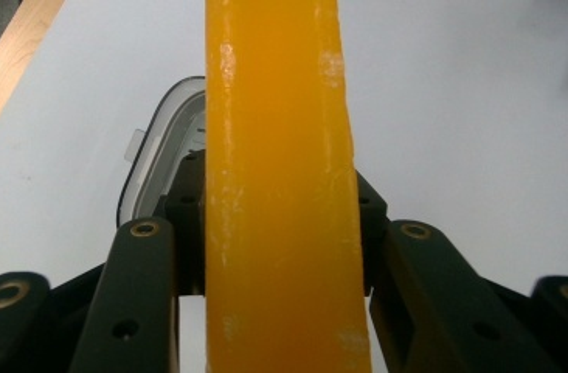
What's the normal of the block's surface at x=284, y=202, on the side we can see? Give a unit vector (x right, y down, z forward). (0.14, -0.17, -0.98)
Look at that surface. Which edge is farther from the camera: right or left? Right
